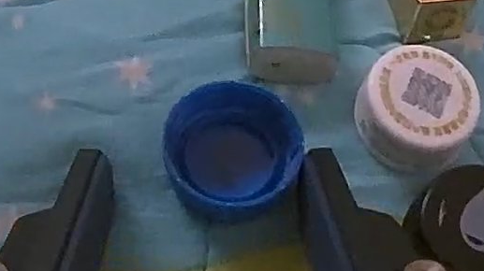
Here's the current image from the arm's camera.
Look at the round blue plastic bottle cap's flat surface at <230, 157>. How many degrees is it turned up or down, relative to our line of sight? Up by 6°
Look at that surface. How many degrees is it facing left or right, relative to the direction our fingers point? Left by 7°
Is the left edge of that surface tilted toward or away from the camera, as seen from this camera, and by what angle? Away from the camera by 3°
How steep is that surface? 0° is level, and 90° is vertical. 19°
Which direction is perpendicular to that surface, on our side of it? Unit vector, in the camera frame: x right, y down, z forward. (-0.03, -0.14, -0.99)
